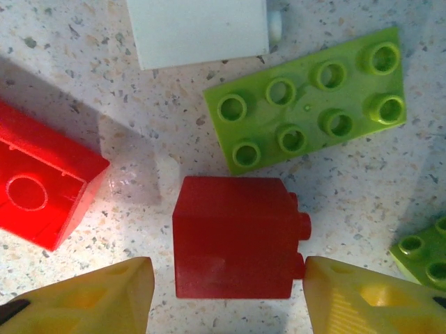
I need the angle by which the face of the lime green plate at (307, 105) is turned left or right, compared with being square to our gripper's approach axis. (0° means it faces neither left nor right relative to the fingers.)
1° right.

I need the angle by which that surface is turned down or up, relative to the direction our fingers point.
9° up.

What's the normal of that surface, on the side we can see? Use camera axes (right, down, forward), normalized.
x=0.00, y=0.28, z=-0.96

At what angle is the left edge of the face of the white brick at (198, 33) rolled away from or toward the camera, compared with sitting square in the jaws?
1° toward the camera.

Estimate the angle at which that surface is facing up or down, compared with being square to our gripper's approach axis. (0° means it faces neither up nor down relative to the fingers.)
7° up.

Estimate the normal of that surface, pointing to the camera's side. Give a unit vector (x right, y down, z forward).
x=0.00, y=0.33, z=-0.94

